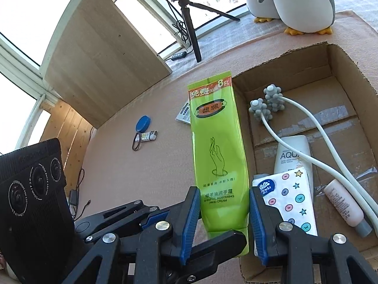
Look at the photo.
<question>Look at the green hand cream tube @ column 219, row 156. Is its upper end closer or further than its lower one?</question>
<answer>Further.</answer>
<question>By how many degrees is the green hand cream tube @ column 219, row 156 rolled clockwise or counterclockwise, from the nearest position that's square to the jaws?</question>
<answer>9° CCW.</answer>
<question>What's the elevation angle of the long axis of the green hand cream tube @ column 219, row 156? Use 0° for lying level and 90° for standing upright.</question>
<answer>8°.</answer>
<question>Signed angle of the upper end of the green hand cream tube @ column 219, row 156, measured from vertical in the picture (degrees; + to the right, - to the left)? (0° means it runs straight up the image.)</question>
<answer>-7</answer>
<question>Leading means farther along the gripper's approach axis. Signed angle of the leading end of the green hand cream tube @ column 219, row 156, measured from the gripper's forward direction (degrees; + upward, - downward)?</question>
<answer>51</answer>
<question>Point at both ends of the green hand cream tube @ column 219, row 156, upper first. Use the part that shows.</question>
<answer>column 209, row 73 and column 229, row 240</answer>
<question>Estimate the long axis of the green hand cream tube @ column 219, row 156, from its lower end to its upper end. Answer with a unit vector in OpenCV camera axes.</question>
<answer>(-0.04, -0.90, 0.43)</answer>
